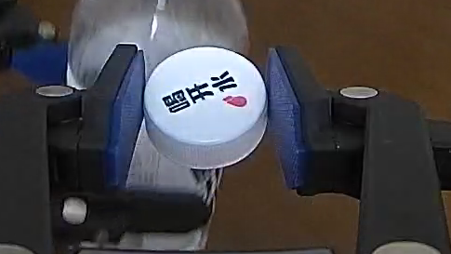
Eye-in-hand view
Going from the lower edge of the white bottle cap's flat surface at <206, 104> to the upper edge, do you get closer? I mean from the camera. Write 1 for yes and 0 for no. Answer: 0
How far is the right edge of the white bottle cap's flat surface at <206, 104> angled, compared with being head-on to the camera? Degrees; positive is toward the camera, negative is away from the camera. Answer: 4
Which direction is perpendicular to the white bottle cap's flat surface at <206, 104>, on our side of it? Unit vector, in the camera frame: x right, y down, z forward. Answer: (-0.04, -0.50, -0.86)
